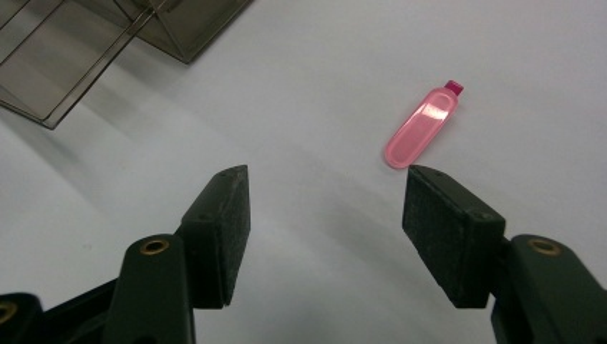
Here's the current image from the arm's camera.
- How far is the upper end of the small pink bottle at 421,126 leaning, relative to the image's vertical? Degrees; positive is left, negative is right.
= -38
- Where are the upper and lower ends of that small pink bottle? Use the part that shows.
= 456,82 and 390,166
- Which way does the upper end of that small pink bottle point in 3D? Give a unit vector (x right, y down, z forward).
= (0.63, -0.77, 0.06)
